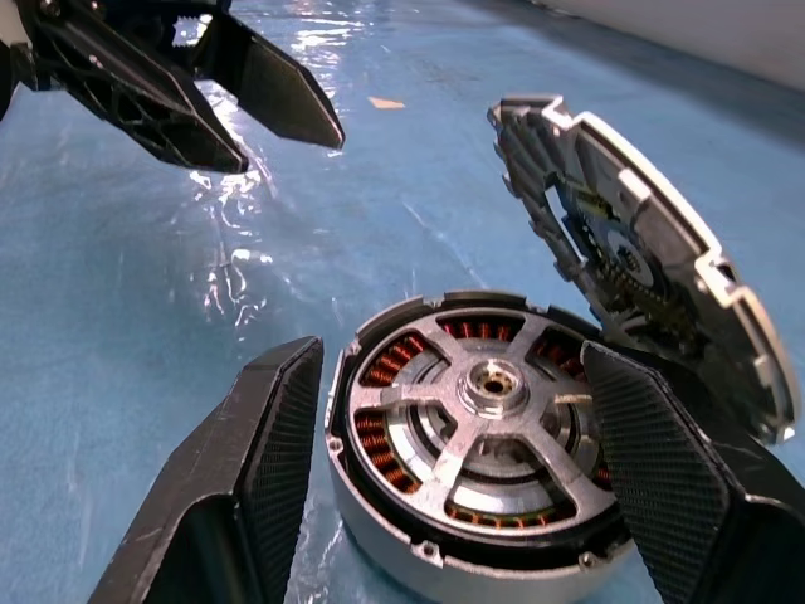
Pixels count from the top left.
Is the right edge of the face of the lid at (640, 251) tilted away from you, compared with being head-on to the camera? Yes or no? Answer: no
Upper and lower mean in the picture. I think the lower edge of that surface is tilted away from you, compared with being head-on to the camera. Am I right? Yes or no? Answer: yes
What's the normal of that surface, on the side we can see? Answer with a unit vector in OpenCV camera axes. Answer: x=-0.86, y=0.51, z=0.02
